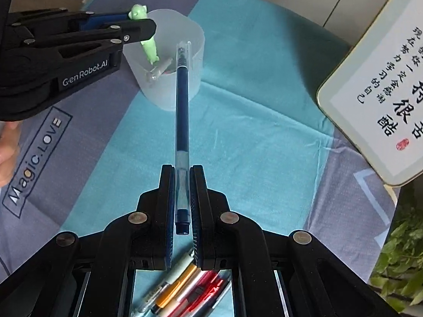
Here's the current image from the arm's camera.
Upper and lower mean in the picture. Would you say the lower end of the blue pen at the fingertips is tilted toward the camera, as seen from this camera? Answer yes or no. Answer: yes
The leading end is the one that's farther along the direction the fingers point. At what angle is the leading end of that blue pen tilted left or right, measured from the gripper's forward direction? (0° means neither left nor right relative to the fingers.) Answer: 0 deg
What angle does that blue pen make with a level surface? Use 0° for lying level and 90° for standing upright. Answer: 18 deg
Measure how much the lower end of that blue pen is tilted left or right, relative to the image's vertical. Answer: right by 1 deg
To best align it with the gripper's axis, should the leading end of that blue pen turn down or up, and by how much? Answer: turn it down by 36 deg
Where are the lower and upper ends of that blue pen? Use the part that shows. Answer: (183, 235) and (181, 41)
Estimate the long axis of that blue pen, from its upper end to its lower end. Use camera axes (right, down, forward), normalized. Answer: [0.08, 0.89, -0.45]
